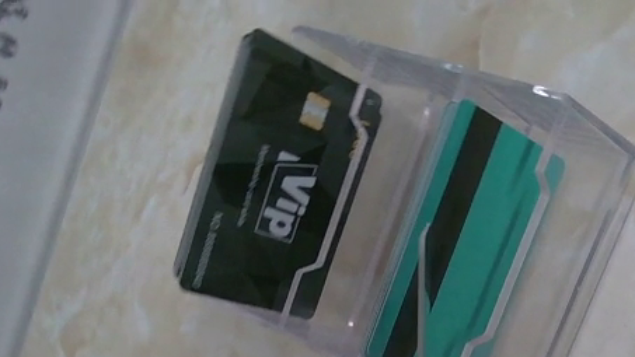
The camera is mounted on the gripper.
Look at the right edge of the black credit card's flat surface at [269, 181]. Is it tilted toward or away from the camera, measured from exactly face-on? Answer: away
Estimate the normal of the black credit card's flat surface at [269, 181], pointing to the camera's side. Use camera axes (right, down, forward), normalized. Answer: x=0.39, y=0.10, z=-0.92
